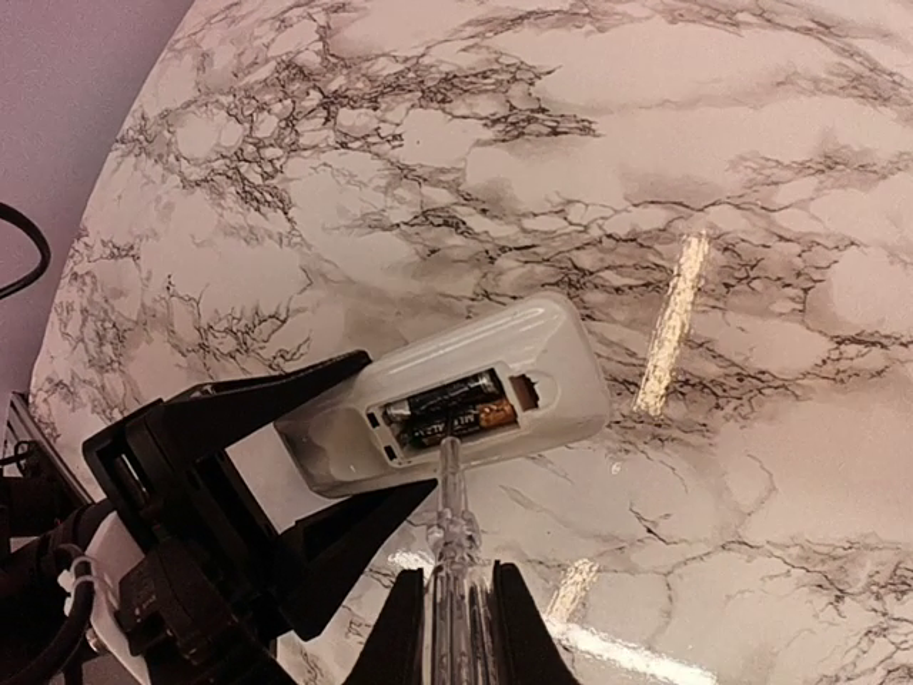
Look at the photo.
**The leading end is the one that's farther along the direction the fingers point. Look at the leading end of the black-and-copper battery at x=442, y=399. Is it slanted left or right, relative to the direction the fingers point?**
Left.

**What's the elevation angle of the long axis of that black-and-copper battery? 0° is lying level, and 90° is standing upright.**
8°.

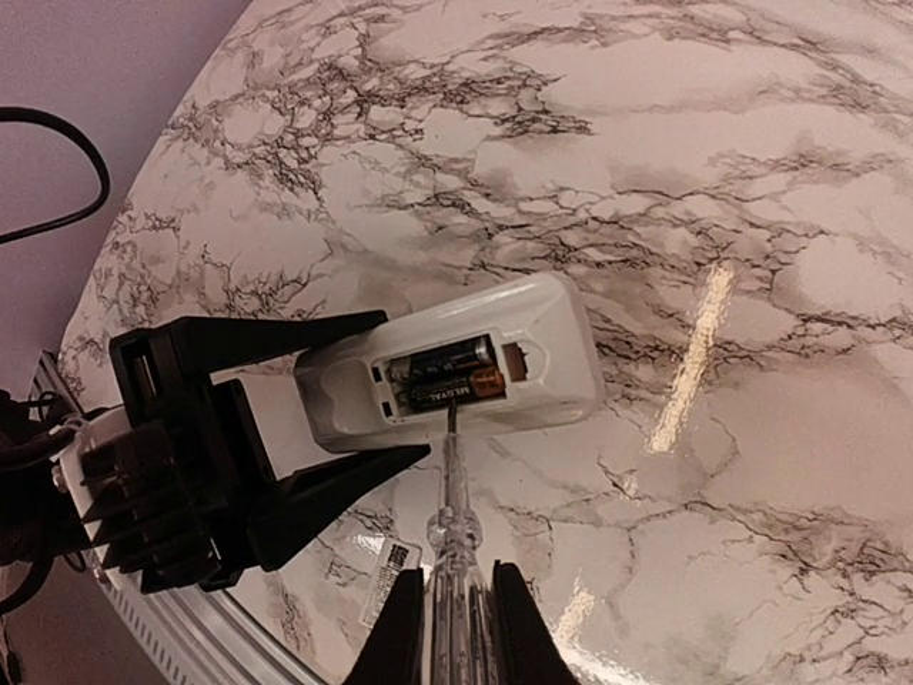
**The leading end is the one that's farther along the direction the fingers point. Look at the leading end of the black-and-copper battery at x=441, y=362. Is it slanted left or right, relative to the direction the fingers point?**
Left.

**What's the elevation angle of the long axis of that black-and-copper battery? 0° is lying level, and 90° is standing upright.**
13°.

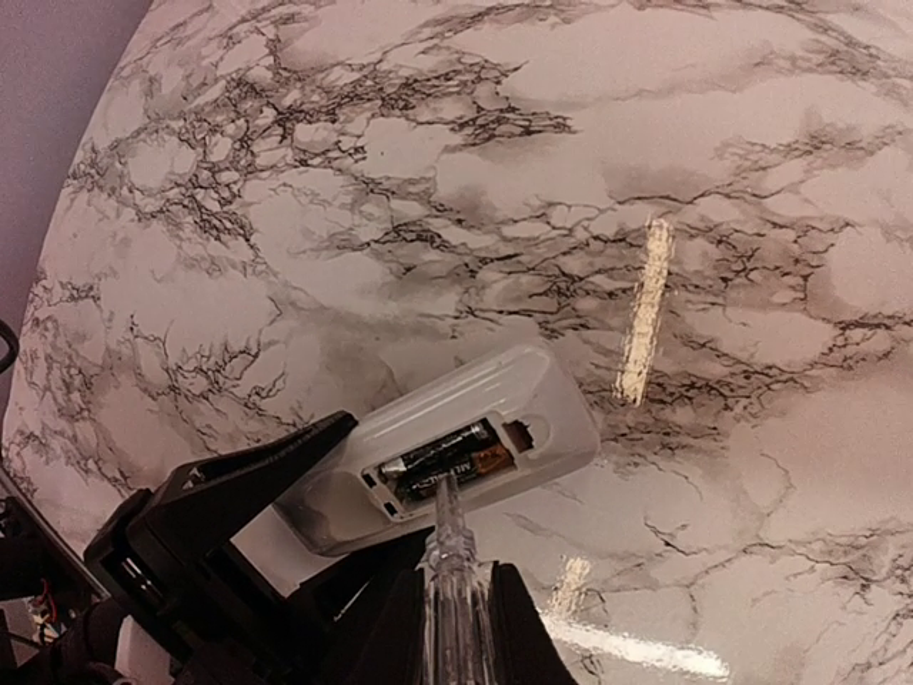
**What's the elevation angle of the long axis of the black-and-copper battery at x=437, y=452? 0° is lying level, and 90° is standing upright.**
4°.

